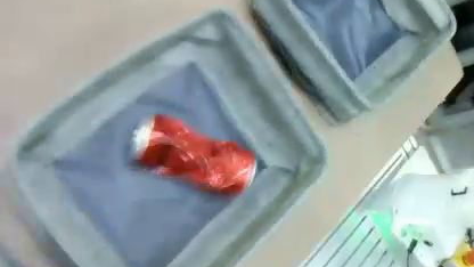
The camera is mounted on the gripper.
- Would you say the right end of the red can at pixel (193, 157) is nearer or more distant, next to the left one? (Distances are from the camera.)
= more distant
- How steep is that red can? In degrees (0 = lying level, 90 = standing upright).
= 1 degree
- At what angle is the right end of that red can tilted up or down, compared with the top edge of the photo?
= 20 degrees down
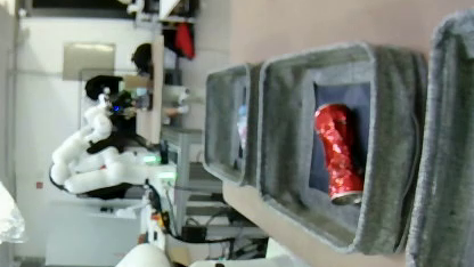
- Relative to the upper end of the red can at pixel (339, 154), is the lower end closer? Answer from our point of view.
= yep
